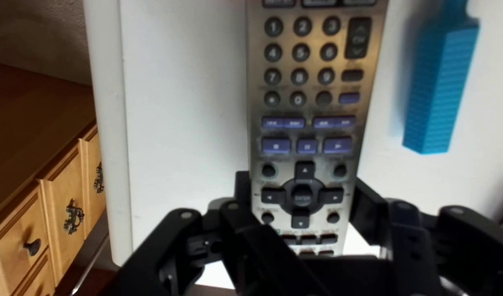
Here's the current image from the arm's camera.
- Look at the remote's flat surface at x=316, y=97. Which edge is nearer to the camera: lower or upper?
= Upper.
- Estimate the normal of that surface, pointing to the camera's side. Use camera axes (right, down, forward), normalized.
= [0.01, 0.47, -0.88]
